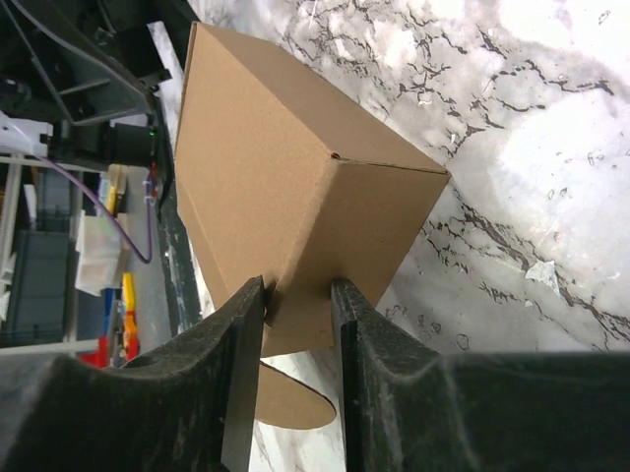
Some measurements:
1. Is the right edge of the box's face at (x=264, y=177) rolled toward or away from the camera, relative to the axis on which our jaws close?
toward the camera
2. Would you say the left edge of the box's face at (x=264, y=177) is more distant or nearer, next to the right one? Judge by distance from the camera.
more distant
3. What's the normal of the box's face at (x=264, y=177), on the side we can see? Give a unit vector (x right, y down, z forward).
(-0.84, 0.00, -0.54)
